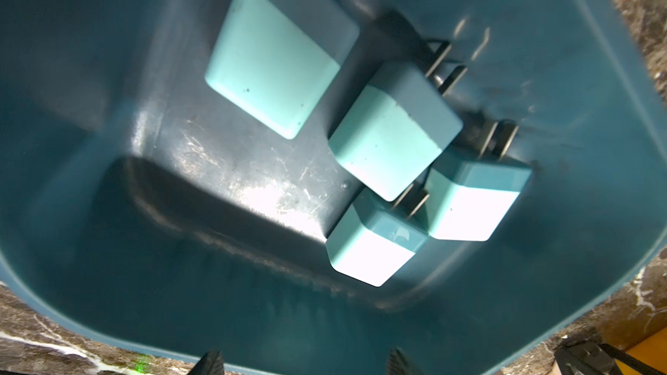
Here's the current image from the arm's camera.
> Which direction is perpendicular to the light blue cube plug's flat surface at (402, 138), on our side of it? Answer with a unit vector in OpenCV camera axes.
(0.22, 0.46, -0.86)
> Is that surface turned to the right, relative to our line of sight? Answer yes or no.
yes
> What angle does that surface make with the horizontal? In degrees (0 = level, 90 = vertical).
1°
